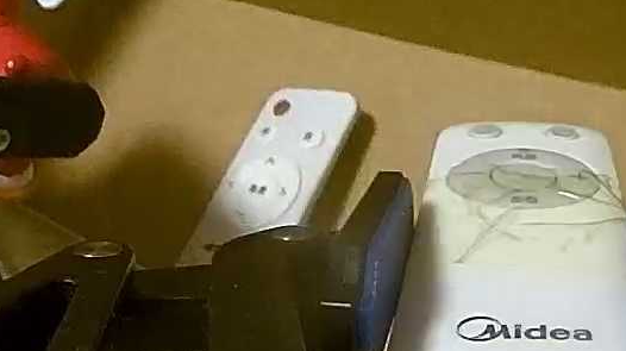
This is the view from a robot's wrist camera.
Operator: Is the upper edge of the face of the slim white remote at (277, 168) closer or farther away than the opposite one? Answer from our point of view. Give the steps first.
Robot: Normal (right, down, forward): x=-0.33, y=-0.55, z=-0.76
Result: farther away
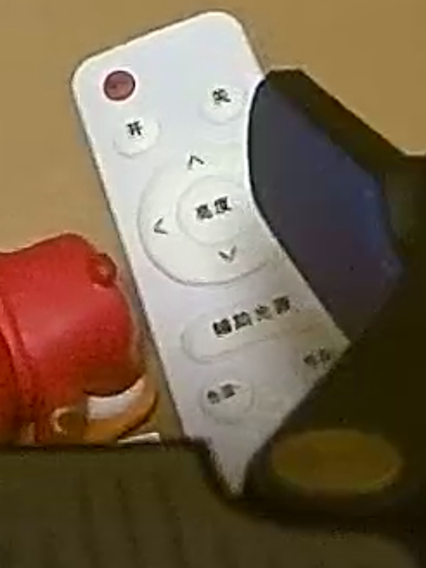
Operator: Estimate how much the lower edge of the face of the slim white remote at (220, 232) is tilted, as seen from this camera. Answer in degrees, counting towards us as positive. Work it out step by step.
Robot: Normal (right, down, forward): x=-0.12, y=-0.28, z=-0.95
Result: 19
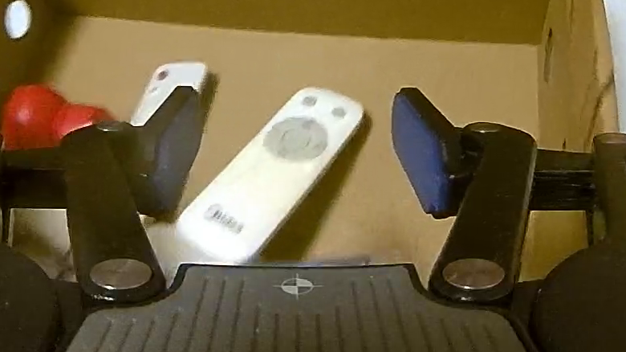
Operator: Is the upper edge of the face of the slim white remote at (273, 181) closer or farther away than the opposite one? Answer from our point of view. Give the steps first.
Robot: Normal (right, down, forward): x=0.00, y=-0.58, z=-0.82
Result: farther away
